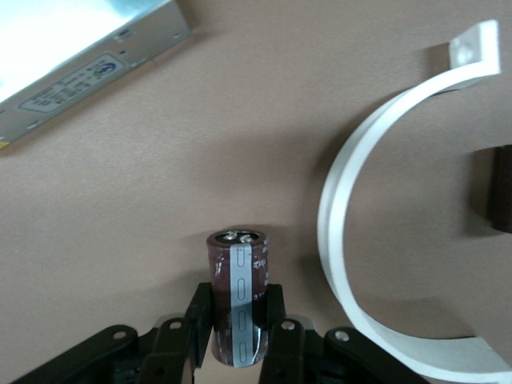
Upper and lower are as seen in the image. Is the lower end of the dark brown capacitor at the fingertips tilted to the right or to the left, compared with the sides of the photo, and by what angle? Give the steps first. Ends: lower 240,367; upper 237,229
Result: 1° right
